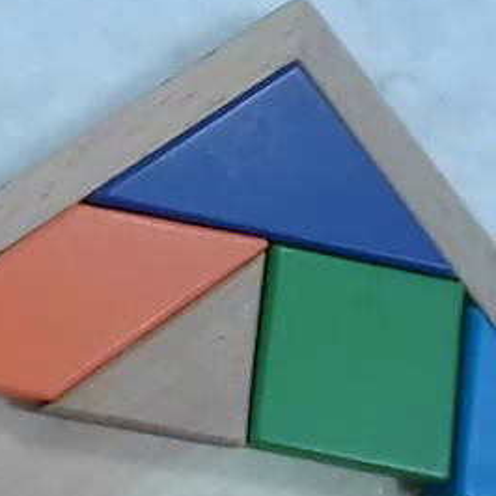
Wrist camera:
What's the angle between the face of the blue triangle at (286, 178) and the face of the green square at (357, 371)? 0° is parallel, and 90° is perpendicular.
0 degrees
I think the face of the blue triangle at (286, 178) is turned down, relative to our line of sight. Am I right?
no
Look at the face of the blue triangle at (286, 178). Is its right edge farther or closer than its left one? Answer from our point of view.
farther
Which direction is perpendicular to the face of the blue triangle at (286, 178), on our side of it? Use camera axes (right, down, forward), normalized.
(0.43, -0.26, -0.87)
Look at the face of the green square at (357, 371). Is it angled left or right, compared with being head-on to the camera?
right
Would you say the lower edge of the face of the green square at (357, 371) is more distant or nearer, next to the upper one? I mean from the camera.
nearer
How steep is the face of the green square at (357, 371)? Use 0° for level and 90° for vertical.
0 degrees
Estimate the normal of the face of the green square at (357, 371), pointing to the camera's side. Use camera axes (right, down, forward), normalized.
(0.43, -0.25, -0.87)
